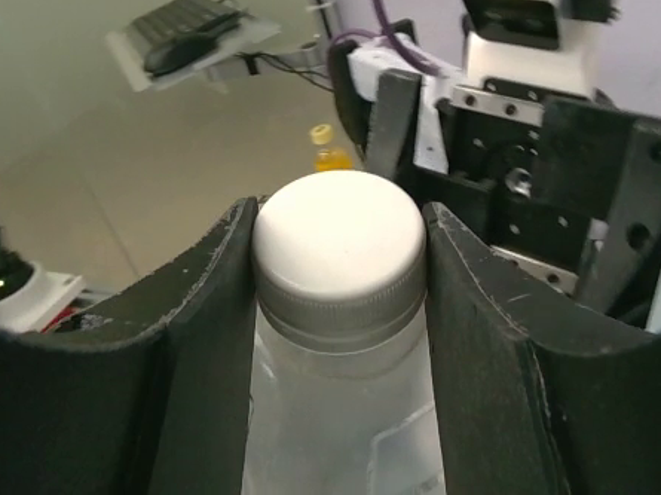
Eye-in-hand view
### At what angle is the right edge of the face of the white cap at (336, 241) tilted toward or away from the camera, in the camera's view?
Toward the camera by 2 deg

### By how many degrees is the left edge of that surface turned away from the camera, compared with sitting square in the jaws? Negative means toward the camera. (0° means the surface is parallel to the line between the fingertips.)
0

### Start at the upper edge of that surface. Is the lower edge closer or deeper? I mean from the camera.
Closer

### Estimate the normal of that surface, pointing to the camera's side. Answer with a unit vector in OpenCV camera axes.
(-0.03, -0.63, -0.78)

